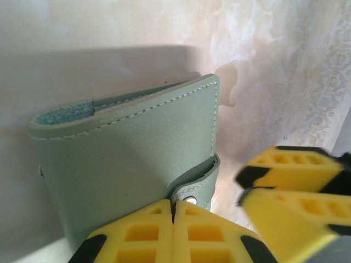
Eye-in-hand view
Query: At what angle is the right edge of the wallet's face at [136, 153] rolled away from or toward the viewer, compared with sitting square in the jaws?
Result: 43° away
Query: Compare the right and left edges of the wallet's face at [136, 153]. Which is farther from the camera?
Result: Right
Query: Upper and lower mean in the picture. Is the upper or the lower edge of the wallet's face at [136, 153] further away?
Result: Lower
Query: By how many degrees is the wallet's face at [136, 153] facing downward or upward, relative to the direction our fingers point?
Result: 2° up
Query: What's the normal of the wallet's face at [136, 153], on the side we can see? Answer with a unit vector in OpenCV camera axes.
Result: x=0.69, y=0.30, z=-0.66
